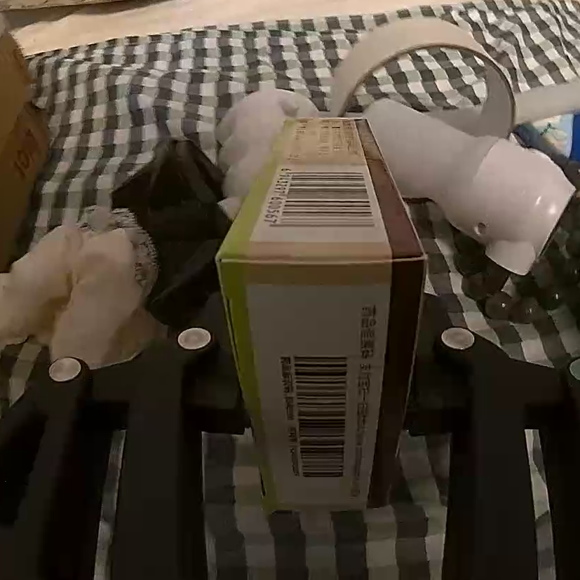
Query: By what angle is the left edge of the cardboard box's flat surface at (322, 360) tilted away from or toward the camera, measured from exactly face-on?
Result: away by 1 deg
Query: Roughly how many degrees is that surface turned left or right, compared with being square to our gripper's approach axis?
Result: left by 1 deg
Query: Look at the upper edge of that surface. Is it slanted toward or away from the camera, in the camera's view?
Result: toward
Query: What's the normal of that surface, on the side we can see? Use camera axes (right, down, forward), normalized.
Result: [-0.08, 0.56, -0.83]
